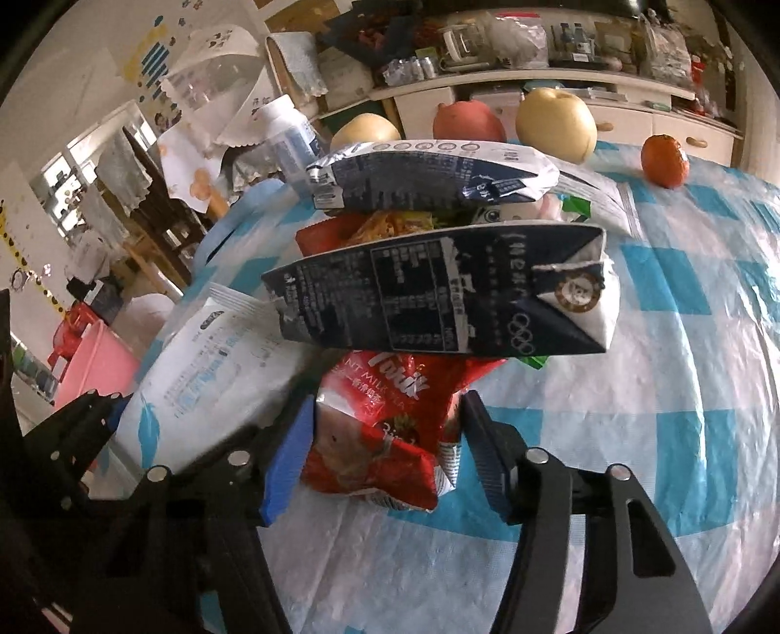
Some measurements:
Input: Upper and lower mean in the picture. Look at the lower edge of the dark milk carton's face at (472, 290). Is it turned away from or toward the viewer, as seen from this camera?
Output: away from the viewer
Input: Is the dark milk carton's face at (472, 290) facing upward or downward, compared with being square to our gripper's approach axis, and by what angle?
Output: 6 degrees downward
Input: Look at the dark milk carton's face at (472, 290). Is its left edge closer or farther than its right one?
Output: farther
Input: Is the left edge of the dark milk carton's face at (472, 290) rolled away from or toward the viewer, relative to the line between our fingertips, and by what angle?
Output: 34 degrees away from the viewer
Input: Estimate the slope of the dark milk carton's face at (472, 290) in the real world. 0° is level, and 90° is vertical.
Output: 56 degrees
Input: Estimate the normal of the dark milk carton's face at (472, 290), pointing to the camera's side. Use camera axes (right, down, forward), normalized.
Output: [-0.56, 0.28, -0.78]
